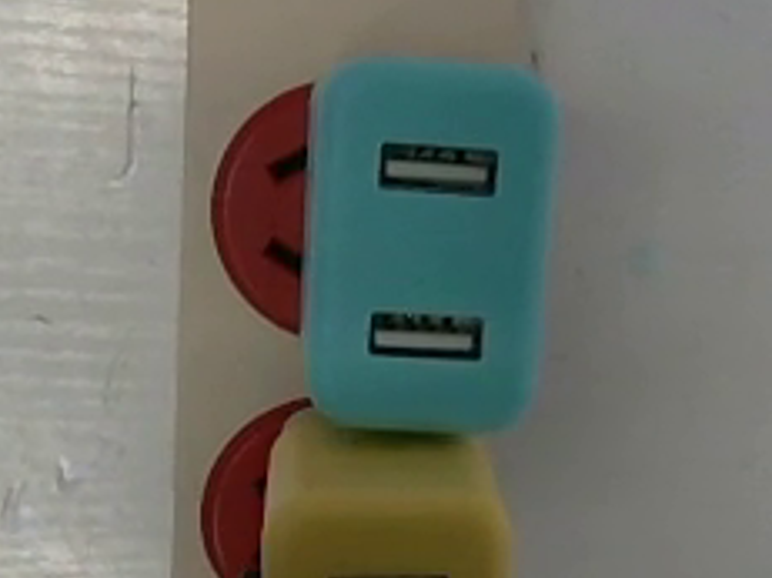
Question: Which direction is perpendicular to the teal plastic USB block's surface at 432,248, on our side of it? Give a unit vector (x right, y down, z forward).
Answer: (0.05, 0.07, -1.00)

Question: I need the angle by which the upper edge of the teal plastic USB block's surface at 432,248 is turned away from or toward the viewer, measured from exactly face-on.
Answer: 2° toward the viewer

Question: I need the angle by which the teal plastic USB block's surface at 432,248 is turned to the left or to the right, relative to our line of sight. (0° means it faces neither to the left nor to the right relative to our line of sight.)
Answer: 5° to the right

